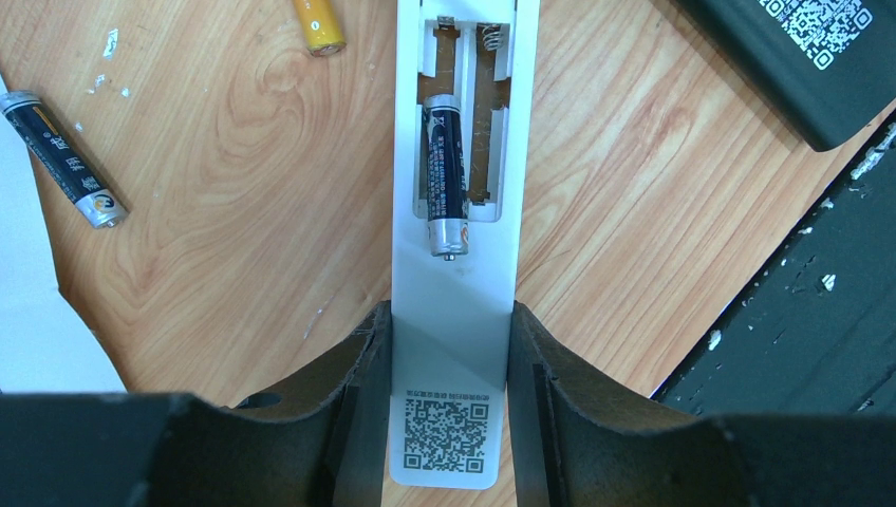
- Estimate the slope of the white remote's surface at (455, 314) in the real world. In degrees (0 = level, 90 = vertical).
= 4°
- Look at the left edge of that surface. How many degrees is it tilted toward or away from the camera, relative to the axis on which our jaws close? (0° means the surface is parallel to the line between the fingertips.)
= 1° toward the camera
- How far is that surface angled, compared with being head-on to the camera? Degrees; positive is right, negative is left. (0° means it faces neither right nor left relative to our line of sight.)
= 1
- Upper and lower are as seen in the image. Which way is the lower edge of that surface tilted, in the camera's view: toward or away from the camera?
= Away from the camera
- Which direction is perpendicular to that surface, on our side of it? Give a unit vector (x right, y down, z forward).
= x=0.00, y=0.15, z=-0.99
